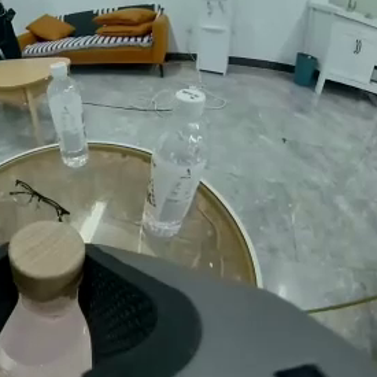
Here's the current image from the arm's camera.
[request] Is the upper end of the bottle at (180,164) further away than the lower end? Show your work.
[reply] Ends: upper (188,89); lower (165,237)
Axis, lower to upper (right, down, forward): x=0.17, y=-0.71, z=-0.68
Result: no
